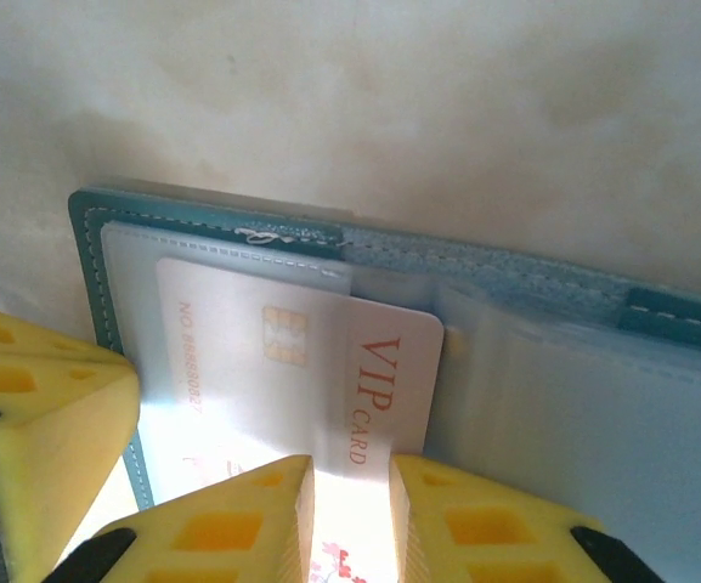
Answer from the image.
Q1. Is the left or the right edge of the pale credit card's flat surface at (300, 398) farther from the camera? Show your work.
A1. Normal (right, down, forward): [-0.35, 0.38, -0.86]
Result: Left

